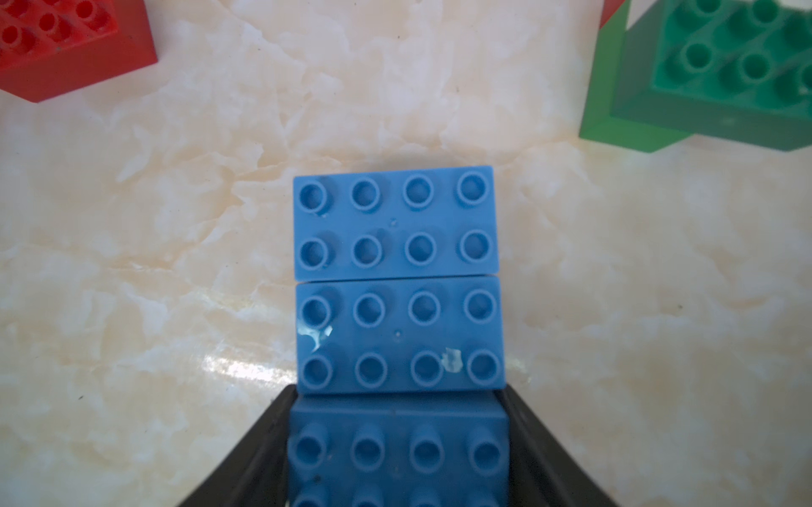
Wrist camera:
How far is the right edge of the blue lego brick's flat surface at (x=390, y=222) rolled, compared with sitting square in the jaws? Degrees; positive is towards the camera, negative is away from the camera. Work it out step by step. Normal (right, down, forward): x=0.01, y=-0.04, z=-1.00
Line between the fingertips: x=1.00, y=0.01, z=0.02
Result: 1
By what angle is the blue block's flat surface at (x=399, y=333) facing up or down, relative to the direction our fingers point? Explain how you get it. Normal (right, down, forward): x=0.01, y=-0.04, z=-1.00
Fingers: x=-0.02, y=-0.47, z=0.88
Result: Up by 30°
